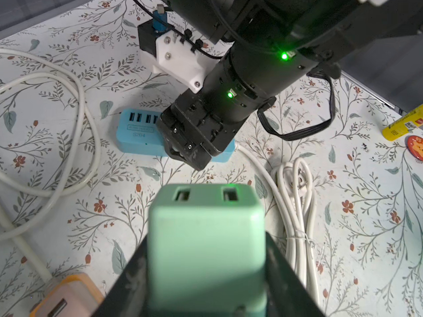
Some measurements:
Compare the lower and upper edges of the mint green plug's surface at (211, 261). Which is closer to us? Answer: the upper edge
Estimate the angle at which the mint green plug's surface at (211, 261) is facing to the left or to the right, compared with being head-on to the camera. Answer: to the right by 3°
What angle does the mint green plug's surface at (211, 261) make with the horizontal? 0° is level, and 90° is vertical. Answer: 32°
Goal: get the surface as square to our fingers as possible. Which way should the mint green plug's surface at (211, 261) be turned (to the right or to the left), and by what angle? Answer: turn it to the left by 2°
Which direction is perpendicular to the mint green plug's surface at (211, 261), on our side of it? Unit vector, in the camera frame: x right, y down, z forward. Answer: [0.05, 0.14, -0.99]
